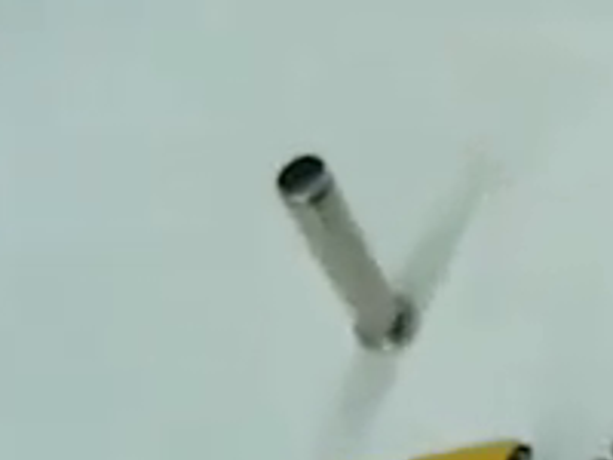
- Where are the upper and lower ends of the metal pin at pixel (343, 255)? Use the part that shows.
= (290, 162) and (402, 345)
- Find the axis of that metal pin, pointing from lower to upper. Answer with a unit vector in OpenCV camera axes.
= [-0.38, -0.59, -0.71]
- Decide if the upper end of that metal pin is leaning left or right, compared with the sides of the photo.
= Left
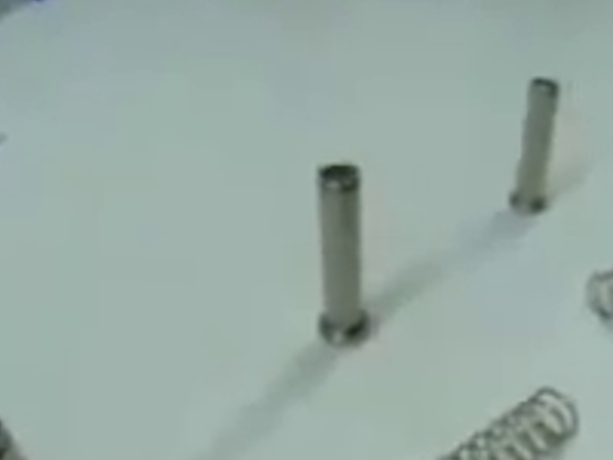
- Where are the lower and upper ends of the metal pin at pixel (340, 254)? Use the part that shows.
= (344, 344) and (337, 163)
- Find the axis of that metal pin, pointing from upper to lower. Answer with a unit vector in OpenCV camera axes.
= [0.07, 0.84, 0.54]
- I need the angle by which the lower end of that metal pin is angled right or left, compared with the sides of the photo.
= Right by 2 degrees
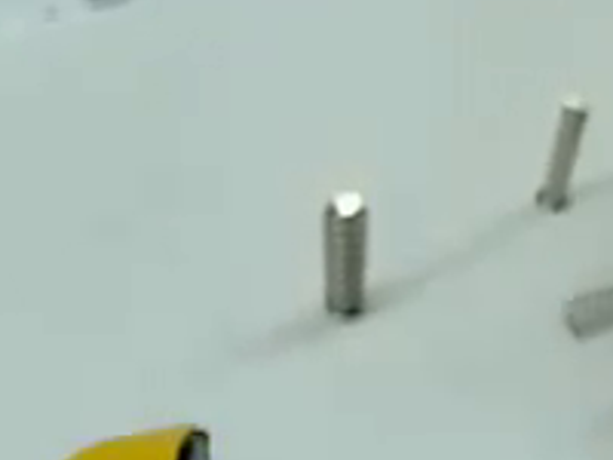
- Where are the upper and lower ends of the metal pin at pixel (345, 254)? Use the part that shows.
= (347, 194) and (344, 314)
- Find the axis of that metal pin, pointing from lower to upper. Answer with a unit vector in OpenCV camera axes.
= [-0.01, -0.73, -0.69]
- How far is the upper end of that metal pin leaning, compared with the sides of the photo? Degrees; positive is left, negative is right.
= -2
